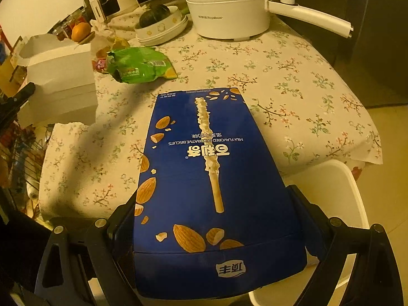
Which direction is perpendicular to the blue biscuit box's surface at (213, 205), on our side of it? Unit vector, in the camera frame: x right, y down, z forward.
x=-0.03, y=-0.67, z=-0.74

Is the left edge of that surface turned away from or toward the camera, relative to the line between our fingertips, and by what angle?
toward by 2°

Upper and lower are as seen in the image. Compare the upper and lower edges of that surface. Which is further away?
upper

